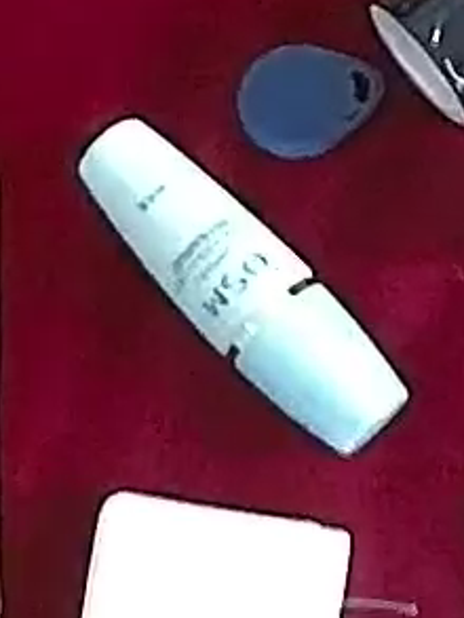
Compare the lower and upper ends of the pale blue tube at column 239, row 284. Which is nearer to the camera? The lower end.
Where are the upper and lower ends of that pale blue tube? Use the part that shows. column 101, row 132 and column 381, row 432
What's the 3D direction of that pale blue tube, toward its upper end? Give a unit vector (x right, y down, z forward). x=-0.66, y=-0.72, z=0.19
